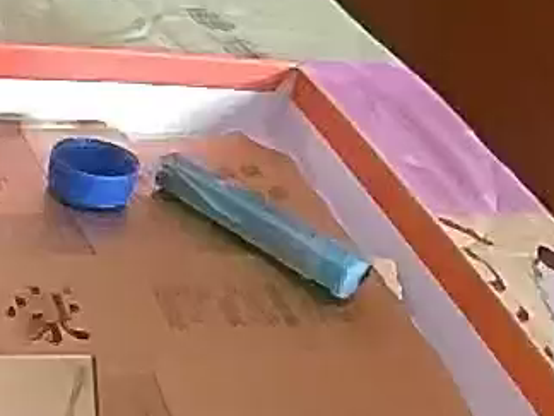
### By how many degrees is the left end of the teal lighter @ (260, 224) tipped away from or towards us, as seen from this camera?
22° away

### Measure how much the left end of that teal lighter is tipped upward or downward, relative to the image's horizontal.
31° up

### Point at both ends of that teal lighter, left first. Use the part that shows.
(159, 164) and (361, 285)

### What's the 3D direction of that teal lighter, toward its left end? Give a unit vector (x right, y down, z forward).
(-0.81, -0.47, 0.36)

